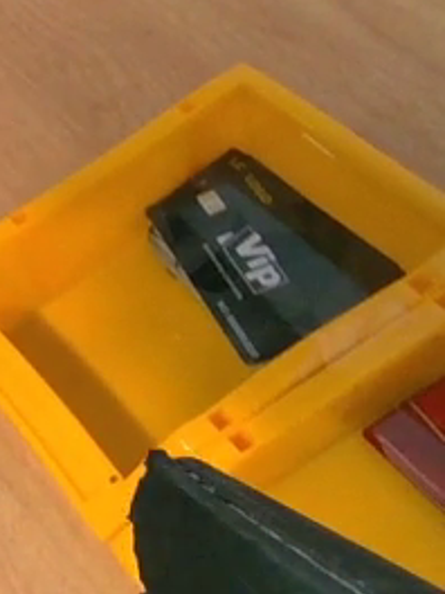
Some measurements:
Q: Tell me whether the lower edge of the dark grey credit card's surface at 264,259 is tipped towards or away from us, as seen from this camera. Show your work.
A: Normal (right, down, forward): (0.09, -0.41, -0.91)
Result: Towards
